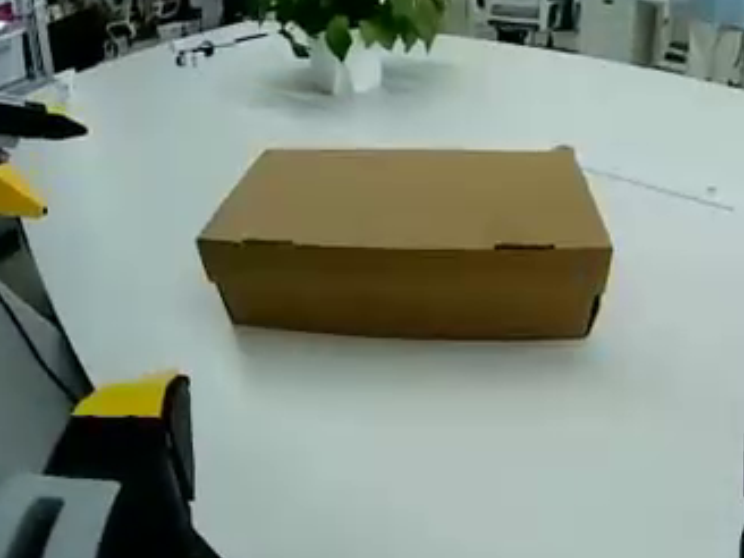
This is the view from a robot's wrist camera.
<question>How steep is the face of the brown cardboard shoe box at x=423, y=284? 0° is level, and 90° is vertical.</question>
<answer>87°</answer>
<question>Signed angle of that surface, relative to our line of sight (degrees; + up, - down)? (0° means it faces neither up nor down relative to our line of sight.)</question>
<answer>-44</answer>
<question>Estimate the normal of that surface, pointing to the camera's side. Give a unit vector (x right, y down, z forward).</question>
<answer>x=-0.17, y=0.68, z=-0.72</answer>
